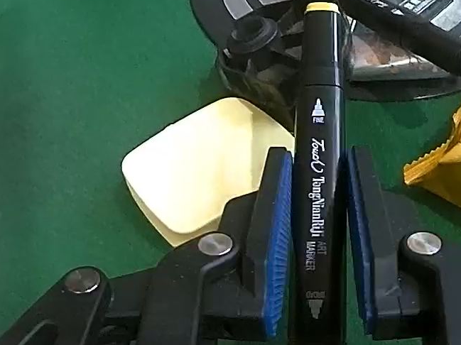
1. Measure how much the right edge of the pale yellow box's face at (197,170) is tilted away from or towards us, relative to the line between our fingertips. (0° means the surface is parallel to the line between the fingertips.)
Away from us by 6°.
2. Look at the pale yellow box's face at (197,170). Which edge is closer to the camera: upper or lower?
The lower edge.
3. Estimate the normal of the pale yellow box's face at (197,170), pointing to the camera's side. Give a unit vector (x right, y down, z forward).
x=-0.03, y=-0.56, z=-0.83
